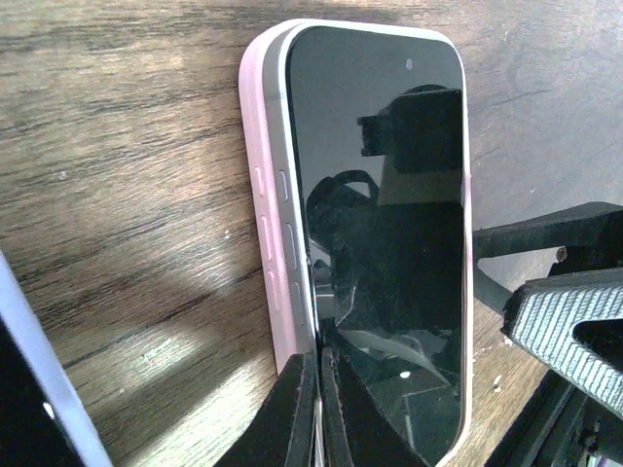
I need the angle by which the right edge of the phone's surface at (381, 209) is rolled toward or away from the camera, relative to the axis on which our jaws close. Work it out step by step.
Normal (right, down, forward): (0.56, 0.12, -0.82)
Line between the fingertips: (1.00, -0.01, -0.02)
Result: 35° away

